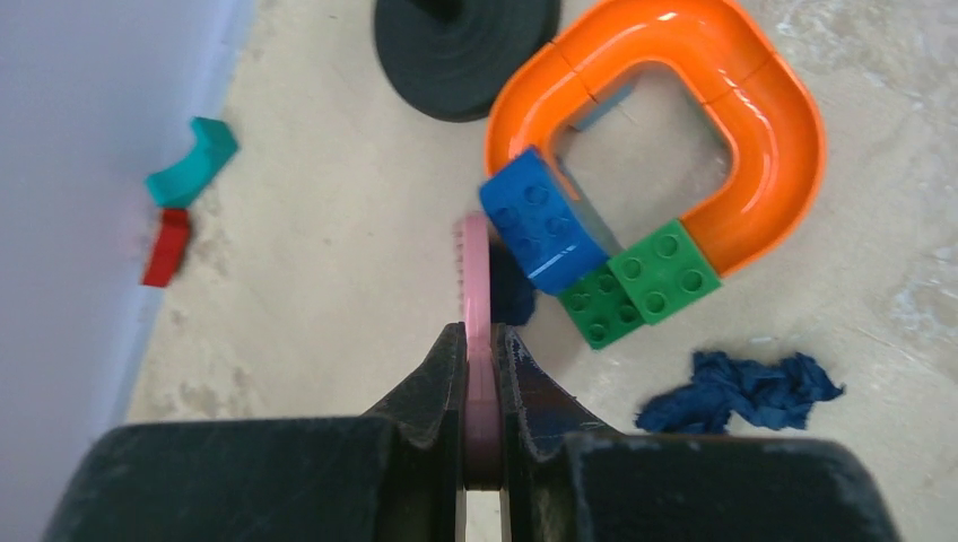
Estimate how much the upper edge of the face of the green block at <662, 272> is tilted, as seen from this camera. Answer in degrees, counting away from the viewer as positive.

-7

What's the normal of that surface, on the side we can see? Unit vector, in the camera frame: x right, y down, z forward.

[-0.38, 0.11, -0.92]

